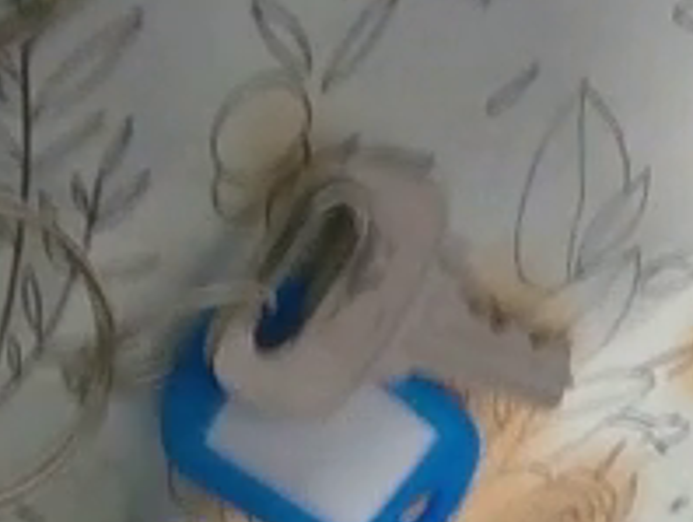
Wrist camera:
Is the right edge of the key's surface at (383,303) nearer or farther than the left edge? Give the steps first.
Normal (right, down, forward): x=0.57, y=0.51, z=-0.64
Result: farther
